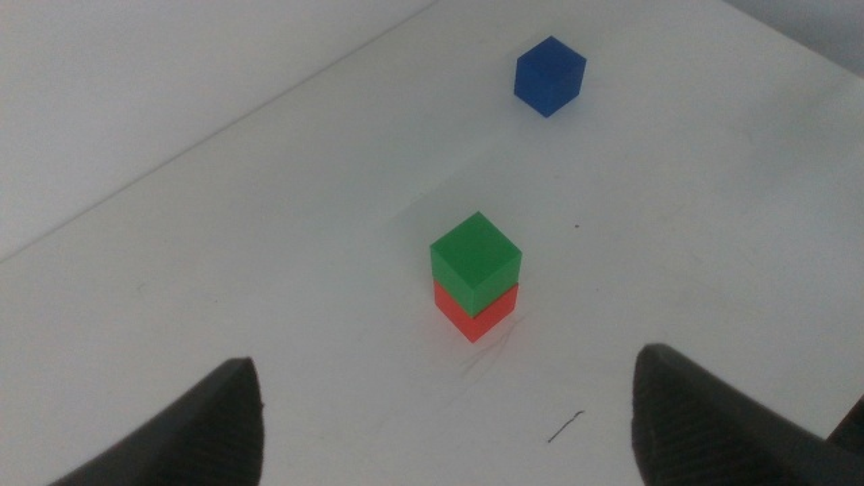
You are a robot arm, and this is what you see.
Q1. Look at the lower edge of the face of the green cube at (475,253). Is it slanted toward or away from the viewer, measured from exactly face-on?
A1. toward the viewer

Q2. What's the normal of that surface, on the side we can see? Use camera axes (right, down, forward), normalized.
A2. [-0.05, -0.45, -0.89]

